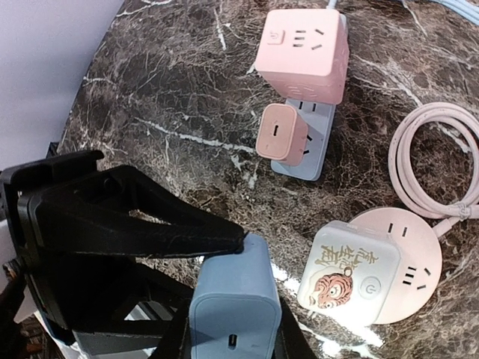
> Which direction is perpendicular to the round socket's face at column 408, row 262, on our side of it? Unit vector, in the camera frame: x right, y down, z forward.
x=-0.45, y=-0.08, z=-0.89
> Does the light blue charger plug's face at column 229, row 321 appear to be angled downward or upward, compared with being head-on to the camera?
downward
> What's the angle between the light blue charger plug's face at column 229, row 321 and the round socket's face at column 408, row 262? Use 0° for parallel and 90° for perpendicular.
31 degrees
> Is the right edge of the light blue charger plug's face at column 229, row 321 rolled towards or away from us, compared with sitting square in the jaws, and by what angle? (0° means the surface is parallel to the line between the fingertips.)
0 degrees
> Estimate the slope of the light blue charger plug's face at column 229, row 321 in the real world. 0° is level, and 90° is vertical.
32 degrees
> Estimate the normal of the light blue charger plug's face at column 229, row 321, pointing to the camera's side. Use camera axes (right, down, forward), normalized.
x=0.02, y=0.18, z=-0.98
